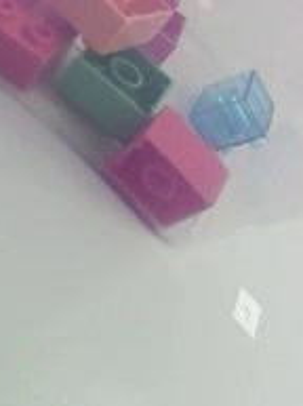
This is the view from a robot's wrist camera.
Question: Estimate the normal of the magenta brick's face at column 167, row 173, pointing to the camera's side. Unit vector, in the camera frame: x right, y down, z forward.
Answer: x=-0.43, y=0.64, z=-0.64

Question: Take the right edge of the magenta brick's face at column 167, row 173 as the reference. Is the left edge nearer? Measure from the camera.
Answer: no

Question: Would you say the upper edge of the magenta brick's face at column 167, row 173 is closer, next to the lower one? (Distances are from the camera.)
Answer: yes

